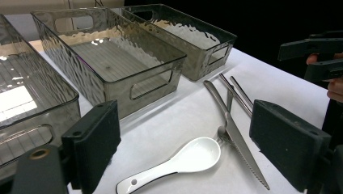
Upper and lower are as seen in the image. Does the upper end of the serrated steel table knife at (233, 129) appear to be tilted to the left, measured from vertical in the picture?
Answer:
yes
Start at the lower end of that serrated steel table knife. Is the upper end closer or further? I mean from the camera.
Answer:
further
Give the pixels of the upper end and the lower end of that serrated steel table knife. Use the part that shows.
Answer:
(208, 79) and (264, 191)
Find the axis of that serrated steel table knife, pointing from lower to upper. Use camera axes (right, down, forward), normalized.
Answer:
(-0.11, -0.61, 0.79)
